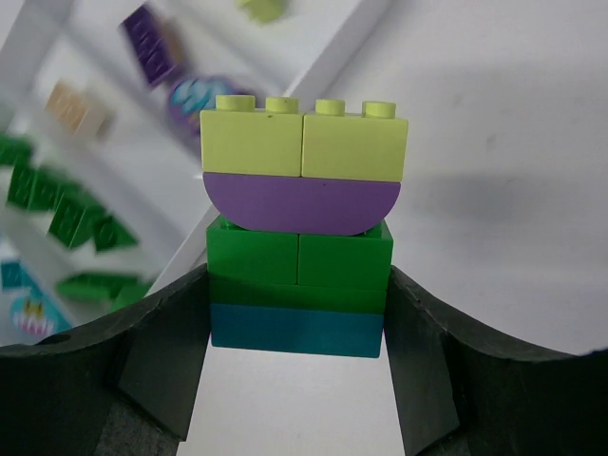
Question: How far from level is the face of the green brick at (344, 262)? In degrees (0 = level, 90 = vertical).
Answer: 21°

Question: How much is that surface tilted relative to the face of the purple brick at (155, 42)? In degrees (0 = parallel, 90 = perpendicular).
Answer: 22°

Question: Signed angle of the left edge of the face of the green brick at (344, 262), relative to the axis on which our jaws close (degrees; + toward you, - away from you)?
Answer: -2

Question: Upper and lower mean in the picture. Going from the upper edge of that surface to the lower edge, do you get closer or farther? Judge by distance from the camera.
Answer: farther

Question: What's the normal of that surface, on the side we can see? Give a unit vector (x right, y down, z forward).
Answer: [-0.06, 0.32, -0.95]

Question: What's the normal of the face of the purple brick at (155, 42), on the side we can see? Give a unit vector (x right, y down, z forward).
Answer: [-0.36, 0.08, -0.93]

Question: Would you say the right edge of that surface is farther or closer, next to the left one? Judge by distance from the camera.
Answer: closer

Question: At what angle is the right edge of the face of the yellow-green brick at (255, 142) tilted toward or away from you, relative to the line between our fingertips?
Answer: 3° toward

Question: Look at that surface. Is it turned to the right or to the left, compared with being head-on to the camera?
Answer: left

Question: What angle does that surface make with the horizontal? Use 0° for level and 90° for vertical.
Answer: 22°

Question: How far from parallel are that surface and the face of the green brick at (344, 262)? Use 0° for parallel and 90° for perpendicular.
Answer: 3°

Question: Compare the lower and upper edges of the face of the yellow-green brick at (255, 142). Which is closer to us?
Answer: upper

